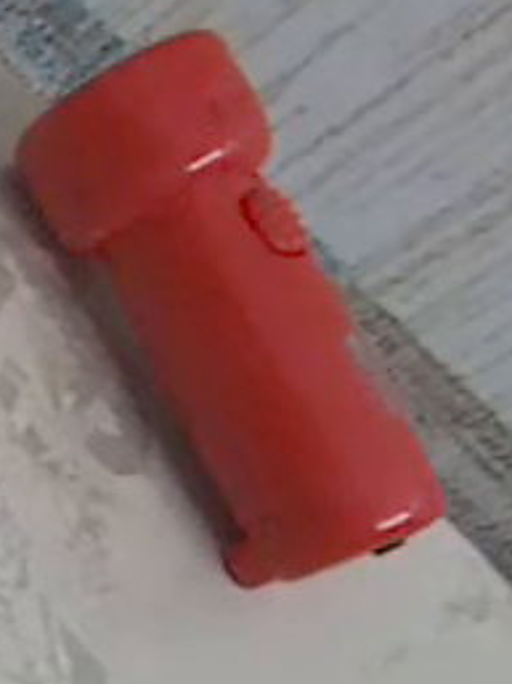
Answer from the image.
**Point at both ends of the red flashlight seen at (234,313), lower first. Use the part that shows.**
(355,563) and (114,67)

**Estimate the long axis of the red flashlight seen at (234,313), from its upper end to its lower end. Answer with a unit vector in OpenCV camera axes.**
x=0.43, y=0.90, z=-0.07

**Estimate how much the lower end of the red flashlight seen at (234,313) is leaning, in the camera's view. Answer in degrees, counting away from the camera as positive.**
-5

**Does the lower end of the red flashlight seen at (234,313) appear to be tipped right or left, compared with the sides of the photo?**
Right

